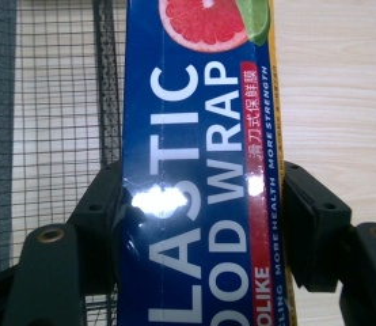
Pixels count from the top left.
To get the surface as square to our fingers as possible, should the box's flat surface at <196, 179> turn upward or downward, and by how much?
turn it down by 29 degrees

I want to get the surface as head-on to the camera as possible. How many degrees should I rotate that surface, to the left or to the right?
turn it right by 1 degree

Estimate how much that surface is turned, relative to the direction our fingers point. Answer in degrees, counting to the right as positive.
-6

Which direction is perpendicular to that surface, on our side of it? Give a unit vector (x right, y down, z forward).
(-0.04, -0.20, -0.98)

